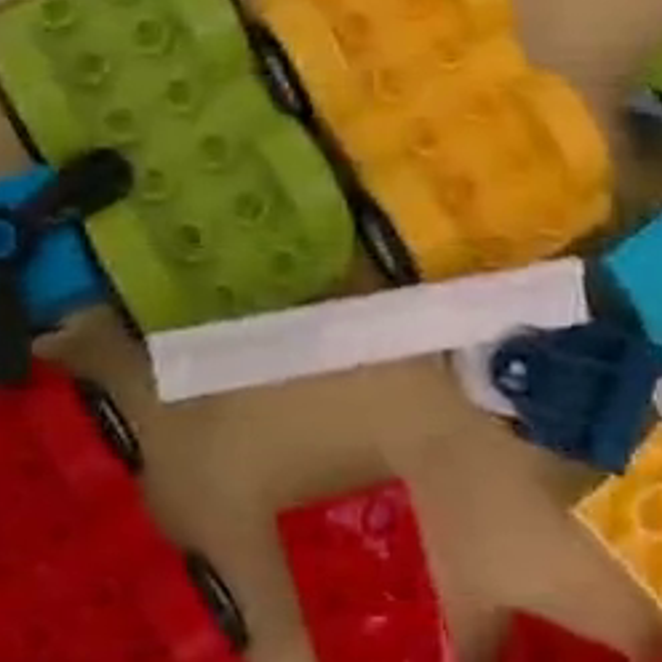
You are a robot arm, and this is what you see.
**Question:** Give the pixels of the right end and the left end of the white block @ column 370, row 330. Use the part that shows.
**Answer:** column 586, row 286 and column 153, row 374

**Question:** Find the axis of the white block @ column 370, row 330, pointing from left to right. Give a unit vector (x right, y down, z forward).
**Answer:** (0.98, -0.20, 0.08)

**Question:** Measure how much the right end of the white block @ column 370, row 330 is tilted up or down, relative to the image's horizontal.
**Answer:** 11° up

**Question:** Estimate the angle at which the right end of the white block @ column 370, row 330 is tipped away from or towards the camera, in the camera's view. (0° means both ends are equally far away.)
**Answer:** 7° away

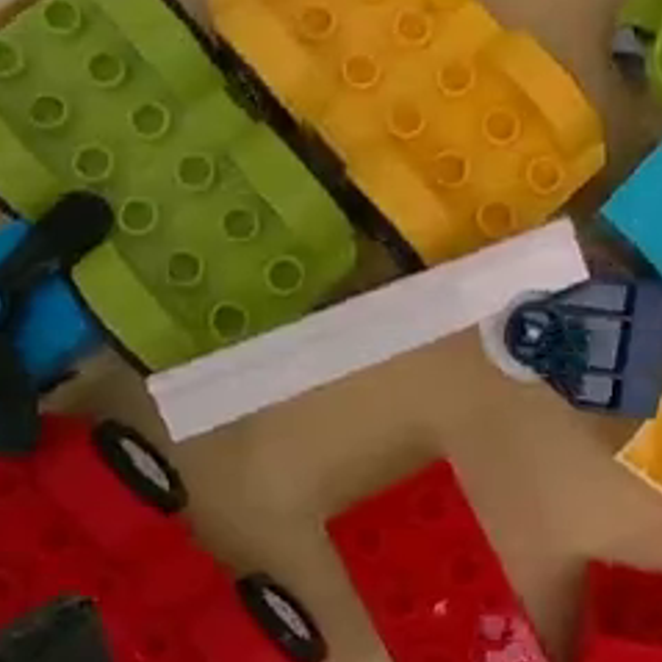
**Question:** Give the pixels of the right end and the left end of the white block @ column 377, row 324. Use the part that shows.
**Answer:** column 578, row 242 and column 158, row 414

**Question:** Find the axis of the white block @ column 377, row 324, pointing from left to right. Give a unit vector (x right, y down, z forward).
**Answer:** (0.92, -0.38, -0.09)

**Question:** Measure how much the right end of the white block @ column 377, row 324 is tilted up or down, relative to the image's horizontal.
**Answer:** 22° up

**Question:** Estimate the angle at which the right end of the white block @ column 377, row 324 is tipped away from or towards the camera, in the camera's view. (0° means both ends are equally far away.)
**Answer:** 3° towards

